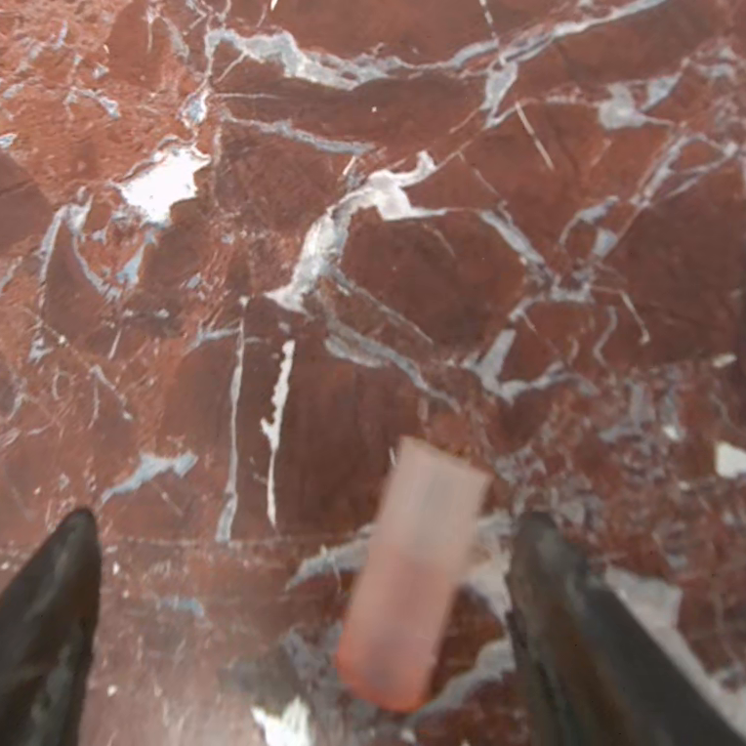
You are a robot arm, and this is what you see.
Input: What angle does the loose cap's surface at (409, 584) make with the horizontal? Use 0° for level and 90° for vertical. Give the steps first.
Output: Normal (right, down, forward): (-0.13, 0.01, -0.99)
Up: (-0.16, 0.01, -0.99)
Result: 2 degrees
